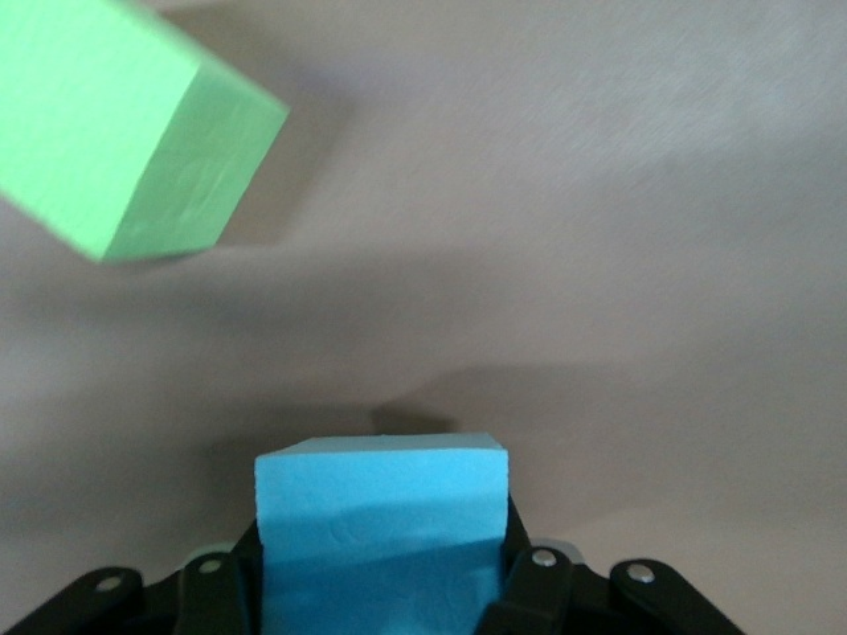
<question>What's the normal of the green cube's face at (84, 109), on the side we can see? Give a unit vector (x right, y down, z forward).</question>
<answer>x=-0.03, y=0.20, z=-0.98</answer>
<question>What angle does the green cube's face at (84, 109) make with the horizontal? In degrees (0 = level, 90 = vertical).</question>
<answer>5°</answer>
